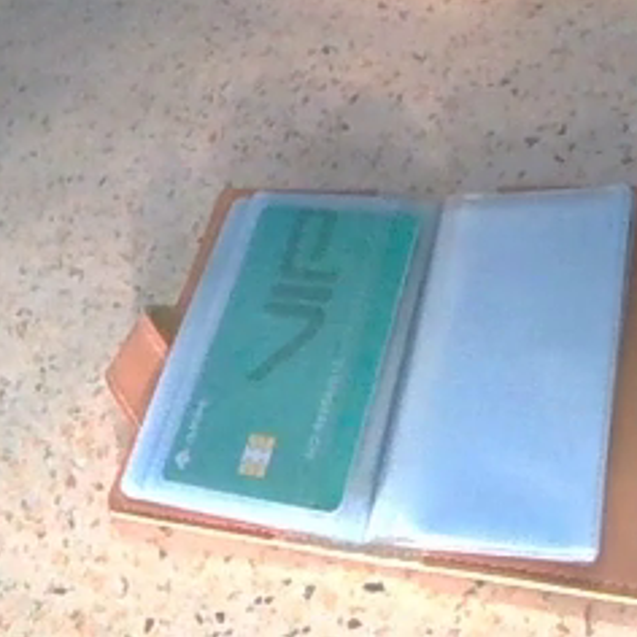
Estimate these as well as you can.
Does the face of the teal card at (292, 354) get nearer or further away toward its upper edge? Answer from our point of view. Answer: further away
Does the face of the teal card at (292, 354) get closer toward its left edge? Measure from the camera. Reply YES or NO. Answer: NO
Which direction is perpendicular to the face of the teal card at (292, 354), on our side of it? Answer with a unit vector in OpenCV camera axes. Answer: [-0.38, -0.44, -0.81]
